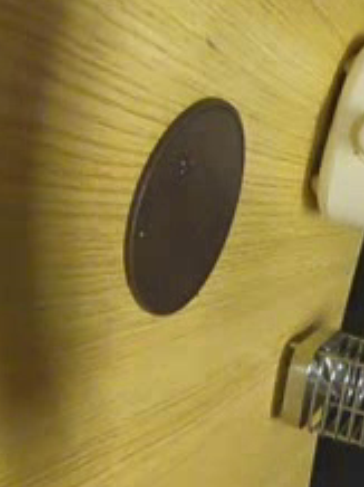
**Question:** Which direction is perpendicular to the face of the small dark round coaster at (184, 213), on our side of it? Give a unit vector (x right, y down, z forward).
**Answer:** [0.86, 0.27, -0.43]

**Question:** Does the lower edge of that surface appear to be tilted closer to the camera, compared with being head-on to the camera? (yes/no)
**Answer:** no

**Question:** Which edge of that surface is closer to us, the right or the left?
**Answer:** the left edge

